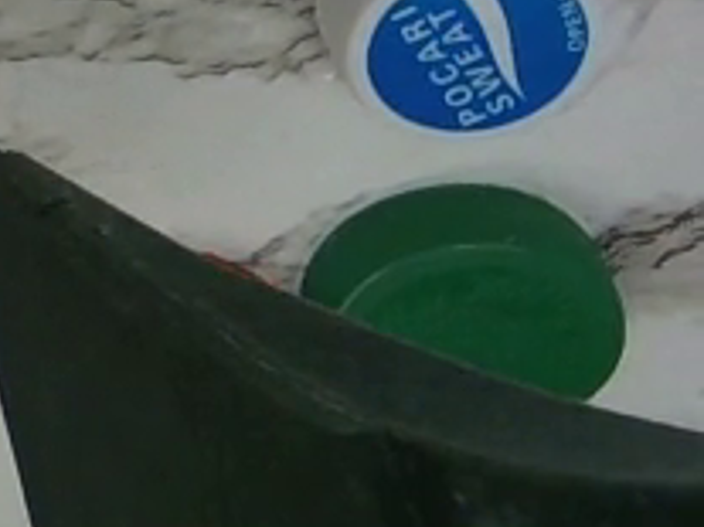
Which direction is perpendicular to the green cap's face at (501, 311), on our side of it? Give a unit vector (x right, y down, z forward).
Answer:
(0.19, 0.59, -0.79)
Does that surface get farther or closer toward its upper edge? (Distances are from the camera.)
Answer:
Closer.
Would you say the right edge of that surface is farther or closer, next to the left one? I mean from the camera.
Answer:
Farther.
